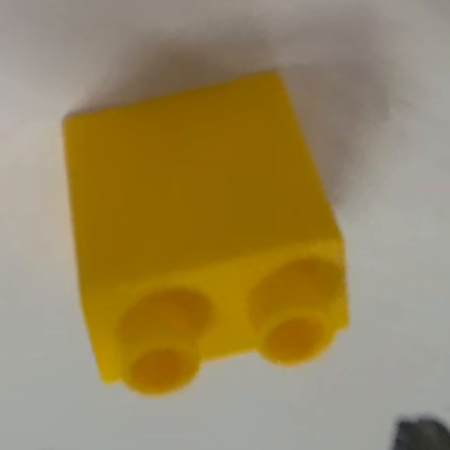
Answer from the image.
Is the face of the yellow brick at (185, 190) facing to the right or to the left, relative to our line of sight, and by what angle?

6 degrees left

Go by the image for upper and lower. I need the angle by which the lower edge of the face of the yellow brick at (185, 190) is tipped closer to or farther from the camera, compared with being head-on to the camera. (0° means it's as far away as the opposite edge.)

40 degrees closer

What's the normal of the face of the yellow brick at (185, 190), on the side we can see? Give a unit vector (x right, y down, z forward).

[-0.05, -0.62, -0.78]

